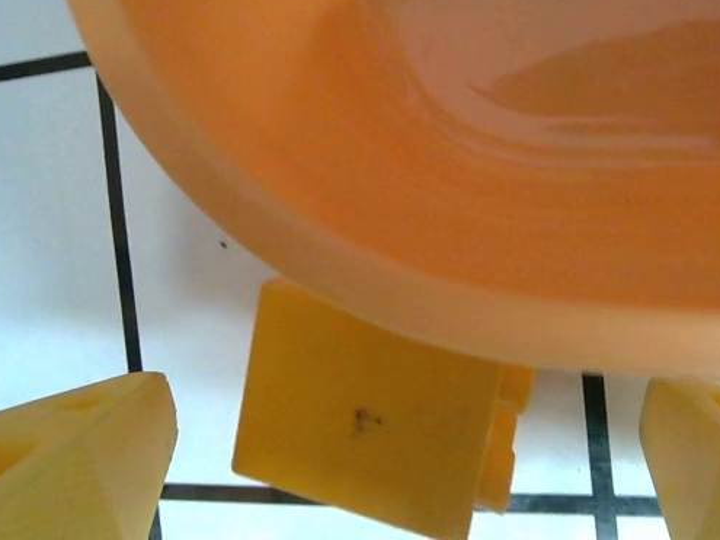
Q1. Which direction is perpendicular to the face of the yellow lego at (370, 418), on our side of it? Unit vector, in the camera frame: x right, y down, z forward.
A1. (-0.30, 0.19, -0.93)

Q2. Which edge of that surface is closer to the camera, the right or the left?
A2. right

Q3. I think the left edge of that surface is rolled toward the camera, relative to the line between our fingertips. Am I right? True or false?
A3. false

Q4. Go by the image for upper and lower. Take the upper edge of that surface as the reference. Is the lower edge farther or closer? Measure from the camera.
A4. farther

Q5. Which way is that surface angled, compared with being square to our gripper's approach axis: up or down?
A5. up

